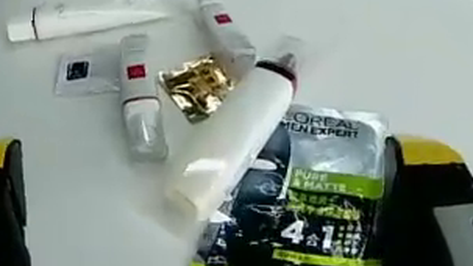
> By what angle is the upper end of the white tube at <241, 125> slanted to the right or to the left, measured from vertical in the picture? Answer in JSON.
{"direction": "right", "degrees": 36}
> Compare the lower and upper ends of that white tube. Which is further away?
the upper end
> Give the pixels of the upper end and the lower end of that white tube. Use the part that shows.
<297, 41> and <179, 205>
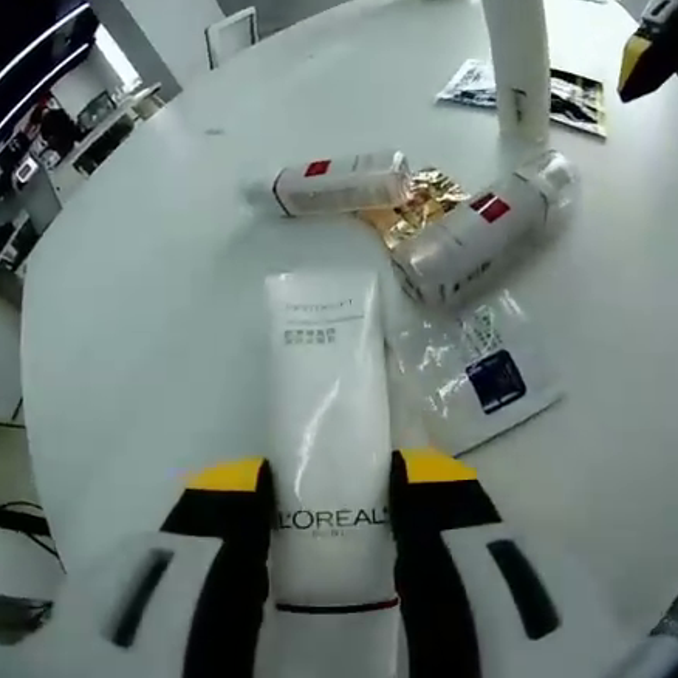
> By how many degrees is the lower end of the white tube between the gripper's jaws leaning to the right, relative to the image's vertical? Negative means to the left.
3
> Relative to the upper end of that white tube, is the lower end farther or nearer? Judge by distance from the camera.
nearer
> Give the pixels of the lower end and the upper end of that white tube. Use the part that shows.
<340, 611> and <322, 271>
